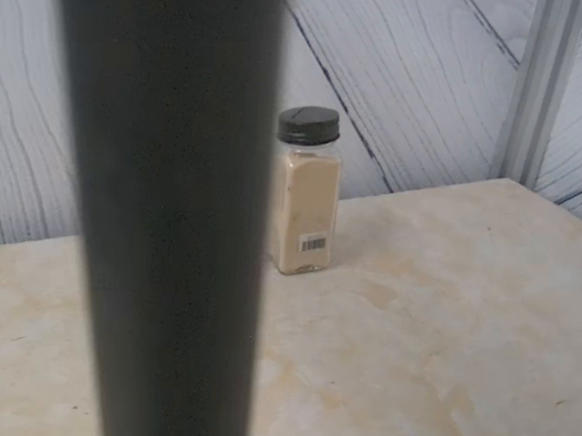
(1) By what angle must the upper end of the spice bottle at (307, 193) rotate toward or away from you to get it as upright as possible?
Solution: turn it toward me by 6°
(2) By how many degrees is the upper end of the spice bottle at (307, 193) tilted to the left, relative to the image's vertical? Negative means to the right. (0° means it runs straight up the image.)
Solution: -5
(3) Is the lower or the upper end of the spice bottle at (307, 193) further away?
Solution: the lower end
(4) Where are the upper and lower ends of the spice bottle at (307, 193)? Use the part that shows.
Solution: (314, 106) and (300, 274)
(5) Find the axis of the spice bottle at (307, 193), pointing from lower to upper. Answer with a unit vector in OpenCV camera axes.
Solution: x=0.06, y=-0.94, z=-0.33
